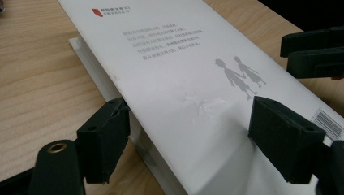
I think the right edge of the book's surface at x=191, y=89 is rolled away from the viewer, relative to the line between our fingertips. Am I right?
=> yes
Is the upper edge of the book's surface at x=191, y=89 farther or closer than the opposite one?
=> farther
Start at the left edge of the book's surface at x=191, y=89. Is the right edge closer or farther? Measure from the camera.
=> farther
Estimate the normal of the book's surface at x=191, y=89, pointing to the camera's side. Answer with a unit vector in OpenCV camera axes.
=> [0.28, -0.54, -0.80]
